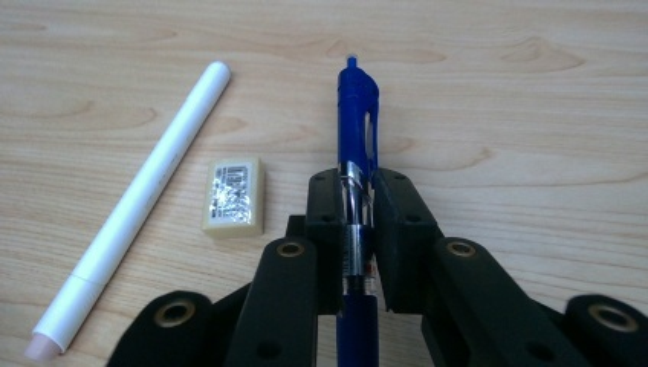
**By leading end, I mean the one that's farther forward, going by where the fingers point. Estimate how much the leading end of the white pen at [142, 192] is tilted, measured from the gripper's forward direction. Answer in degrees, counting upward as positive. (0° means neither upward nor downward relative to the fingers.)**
46

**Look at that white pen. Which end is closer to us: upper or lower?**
Lower.

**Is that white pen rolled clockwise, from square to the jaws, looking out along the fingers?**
Yes.

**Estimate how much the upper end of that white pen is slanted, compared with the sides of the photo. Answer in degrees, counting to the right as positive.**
32

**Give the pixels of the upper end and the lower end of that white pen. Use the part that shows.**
[223, 64] and [37, 359]

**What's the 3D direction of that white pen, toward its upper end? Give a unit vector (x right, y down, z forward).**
x=0.31, y=-0.85, z=0.42

